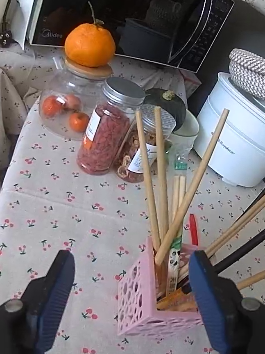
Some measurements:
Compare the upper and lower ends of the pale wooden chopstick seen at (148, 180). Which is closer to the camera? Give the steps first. Ends: upper (137, 109); lower (157, 251)
Axis, lower to upper (right, down, forward): (-0.16, -0.93, -0.33)
Result: the upper end
